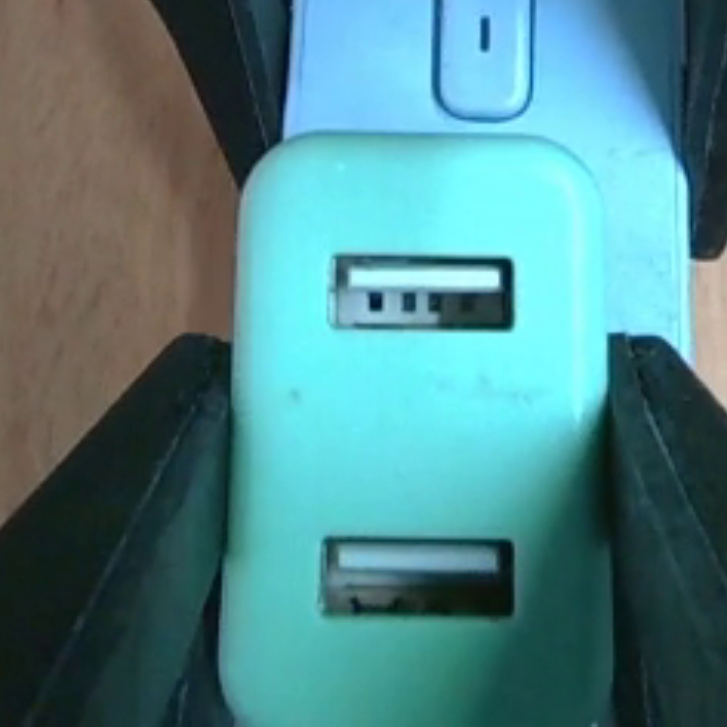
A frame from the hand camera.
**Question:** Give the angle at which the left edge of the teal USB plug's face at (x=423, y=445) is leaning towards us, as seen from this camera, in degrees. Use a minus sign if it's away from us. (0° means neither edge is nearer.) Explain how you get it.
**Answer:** Normal (right, down, forward): (-0.04, 0.05, -1.00)
Result: 0

